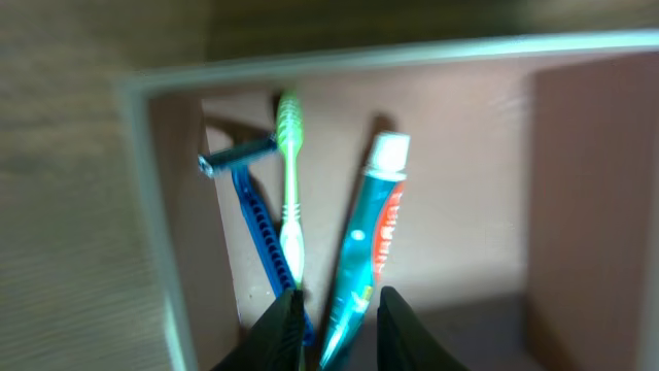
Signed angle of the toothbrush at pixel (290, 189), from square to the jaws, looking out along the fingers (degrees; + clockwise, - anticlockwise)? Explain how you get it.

Ends: upper (287, 91); lower (294, 288)
Axis, lower to upper (right, down, forward): (0.00, -0.95, -0.31)
Fingers: (0.01, -0.44, 0.90)
Result: 0

